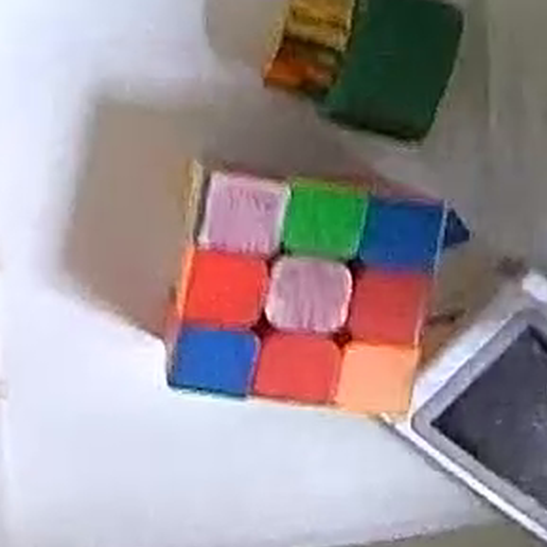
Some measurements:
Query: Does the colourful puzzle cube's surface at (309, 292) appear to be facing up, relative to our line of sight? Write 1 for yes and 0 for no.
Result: 0
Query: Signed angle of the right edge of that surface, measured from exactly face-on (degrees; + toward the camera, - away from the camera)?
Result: -8
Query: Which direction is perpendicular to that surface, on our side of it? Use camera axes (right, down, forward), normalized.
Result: [0.11, 0.16, -0.98]
